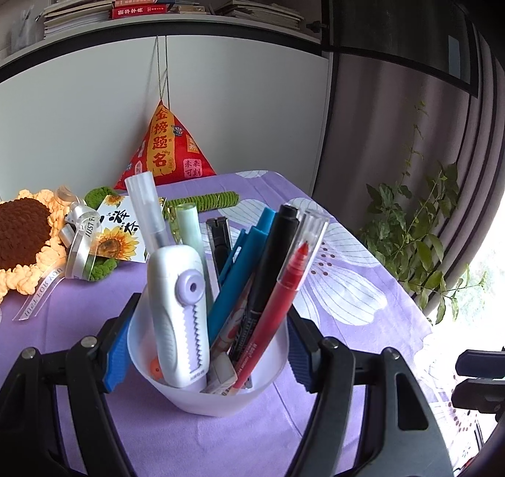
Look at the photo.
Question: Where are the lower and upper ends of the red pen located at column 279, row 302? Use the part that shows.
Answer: column 232, row 387 and column 317, row 212

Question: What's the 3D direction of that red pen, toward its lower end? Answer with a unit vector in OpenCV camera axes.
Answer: [-0.32, 0.92, 0.22]

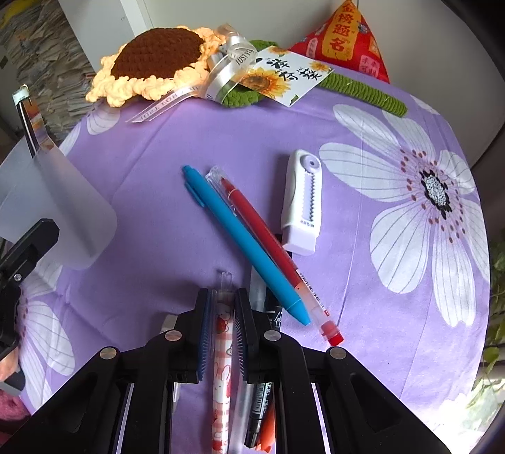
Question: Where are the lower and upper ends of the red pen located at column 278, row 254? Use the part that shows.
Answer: column 339, row 343 and column 211, row 168

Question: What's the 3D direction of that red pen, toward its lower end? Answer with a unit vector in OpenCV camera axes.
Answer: [0.54, 0.71, -0.46]

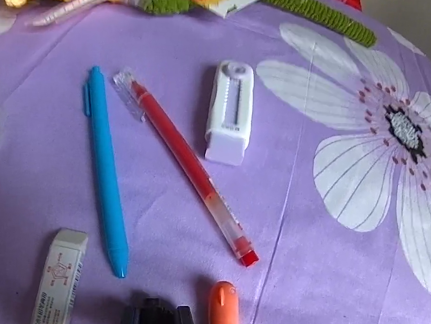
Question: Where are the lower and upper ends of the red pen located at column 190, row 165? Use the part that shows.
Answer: column 253, row 263 and column 120, row 71

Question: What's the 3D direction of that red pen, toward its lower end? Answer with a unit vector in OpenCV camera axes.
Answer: [0.54, 0.75, -0.38]

